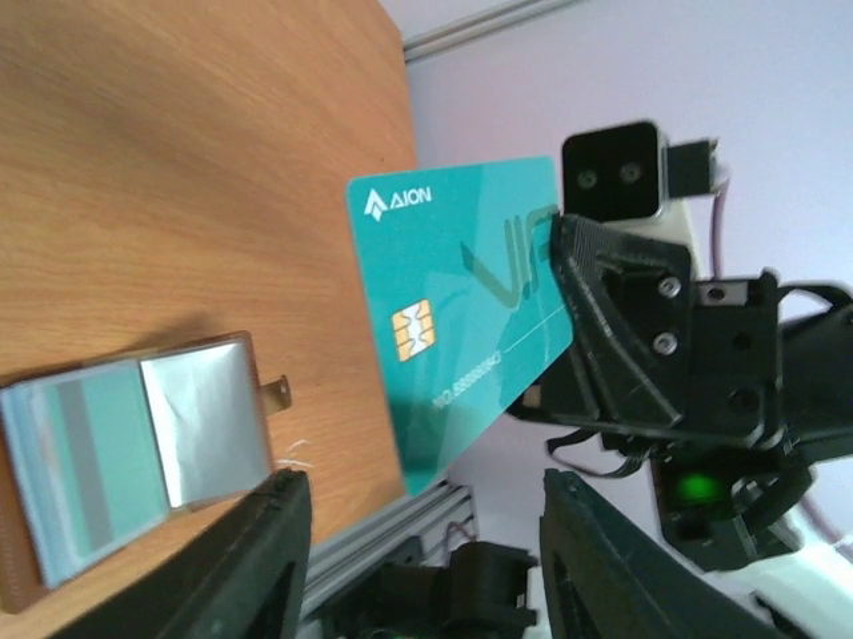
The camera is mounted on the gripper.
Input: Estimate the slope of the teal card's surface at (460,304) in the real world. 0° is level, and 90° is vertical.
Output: 15°
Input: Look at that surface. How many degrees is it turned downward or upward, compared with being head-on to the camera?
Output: upward by 5°
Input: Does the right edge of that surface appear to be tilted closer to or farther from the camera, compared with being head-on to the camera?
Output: farther from the camera
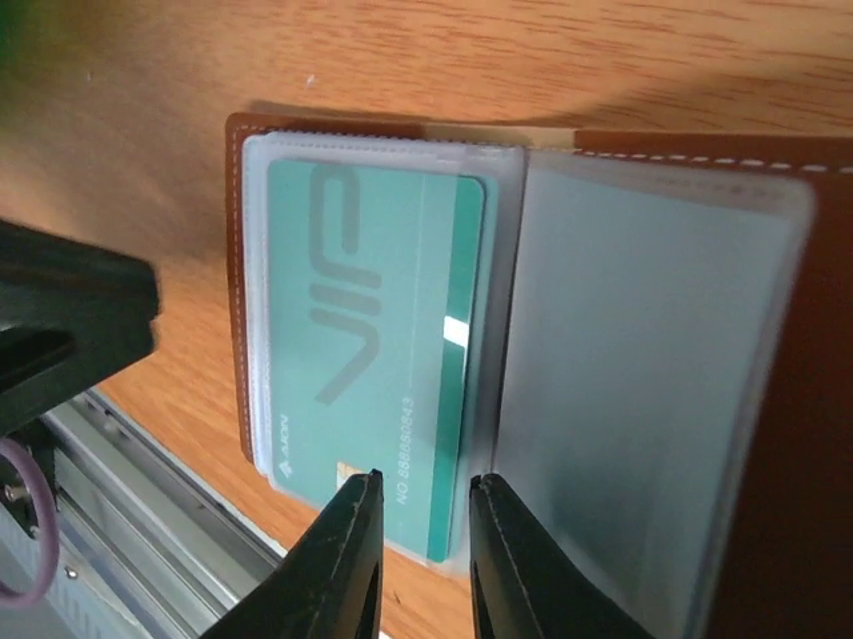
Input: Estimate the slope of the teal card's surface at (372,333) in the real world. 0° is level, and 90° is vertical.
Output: 2°
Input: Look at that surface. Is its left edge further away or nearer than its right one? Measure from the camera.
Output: further away
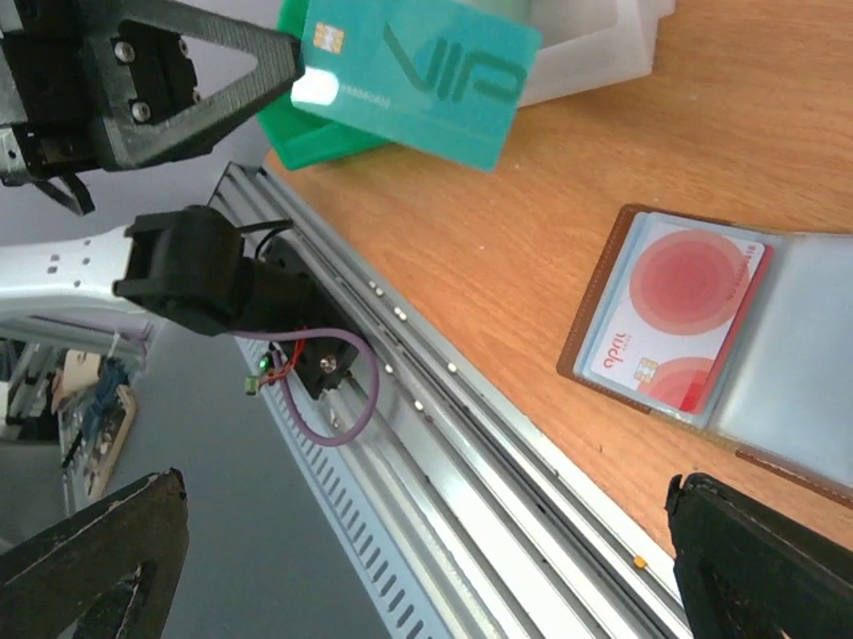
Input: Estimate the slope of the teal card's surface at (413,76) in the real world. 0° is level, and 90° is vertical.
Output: 51°
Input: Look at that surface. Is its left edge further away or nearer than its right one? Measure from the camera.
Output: further away
